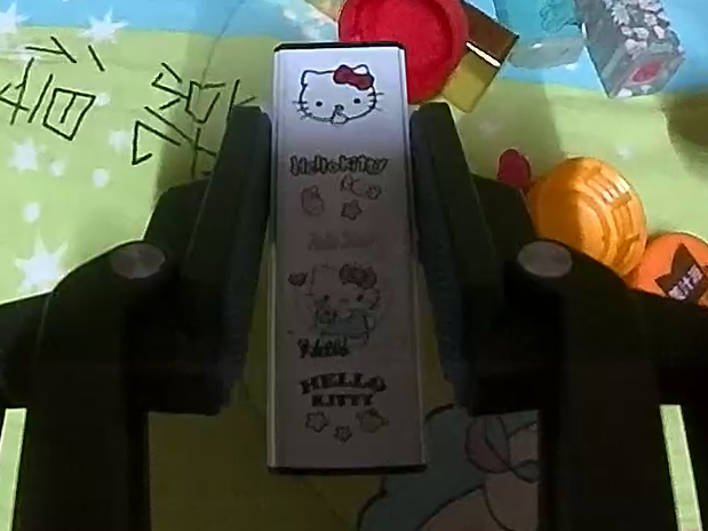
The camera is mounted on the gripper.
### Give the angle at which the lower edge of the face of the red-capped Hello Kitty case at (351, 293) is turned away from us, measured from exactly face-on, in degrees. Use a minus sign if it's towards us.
-3

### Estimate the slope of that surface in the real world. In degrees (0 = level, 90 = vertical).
13 deg

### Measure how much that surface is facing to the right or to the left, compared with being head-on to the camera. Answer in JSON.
{"direction": "right", "degrees": 5}

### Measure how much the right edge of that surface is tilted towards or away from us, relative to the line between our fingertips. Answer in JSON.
{"direction": "away", "degrees": 3}

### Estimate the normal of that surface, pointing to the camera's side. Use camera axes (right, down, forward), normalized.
x=0.08, y=-0.10, z=-0.99

